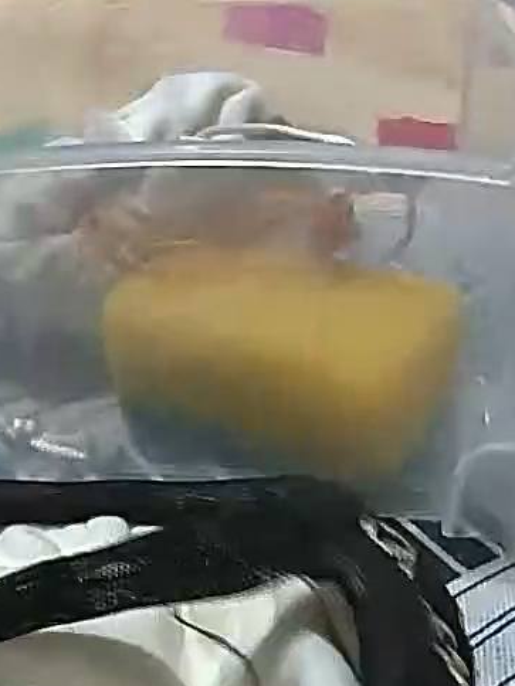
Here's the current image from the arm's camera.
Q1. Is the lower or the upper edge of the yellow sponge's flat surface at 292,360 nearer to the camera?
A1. upper

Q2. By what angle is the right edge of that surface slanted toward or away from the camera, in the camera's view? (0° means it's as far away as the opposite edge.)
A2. 8° toward

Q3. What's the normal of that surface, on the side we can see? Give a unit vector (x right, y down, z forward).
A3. [-0.14, 0.57, -0.81]

